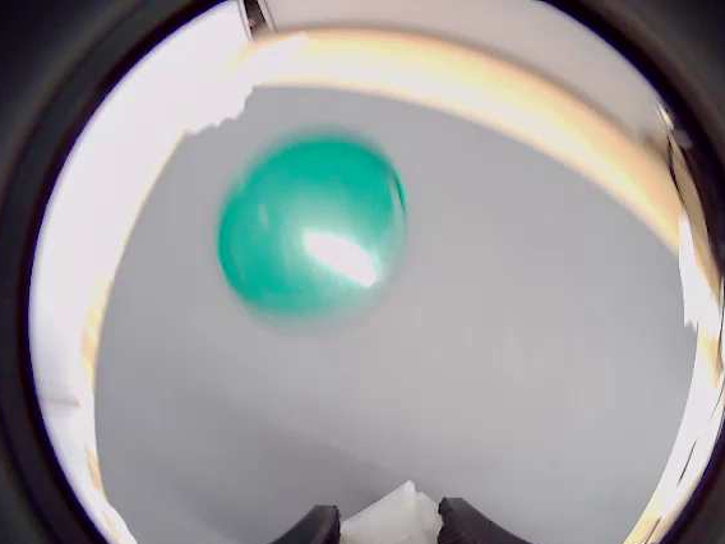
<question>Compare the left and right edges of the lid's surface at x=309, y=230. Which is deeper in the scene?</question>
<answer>Left</answer>
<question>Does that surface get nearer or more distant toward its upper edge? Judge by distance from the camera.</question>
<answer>More distant</answer>
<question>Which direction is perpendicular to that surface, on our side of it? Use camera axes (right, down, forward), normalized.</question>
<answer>[-0.08, -0.25, -0.96]</answer>
